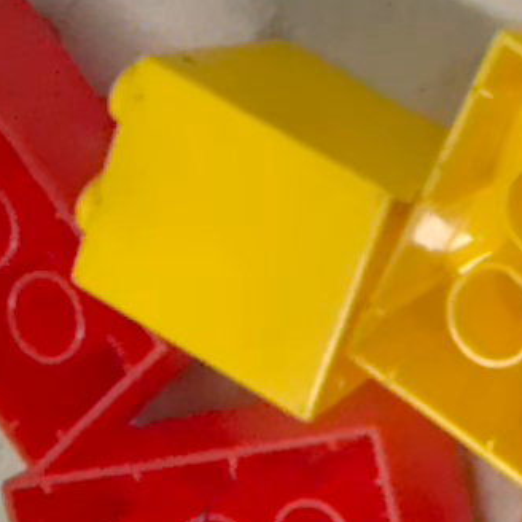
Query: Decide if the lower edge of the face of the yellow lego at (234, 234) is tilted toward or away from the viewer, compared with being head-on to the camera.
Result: away
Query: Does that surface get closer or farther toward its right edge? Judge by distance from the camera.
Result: closer
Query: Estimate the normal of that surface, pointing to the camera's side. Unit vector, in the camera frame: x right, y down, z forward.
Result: x=-0.56, y=0.24, z=-0.80
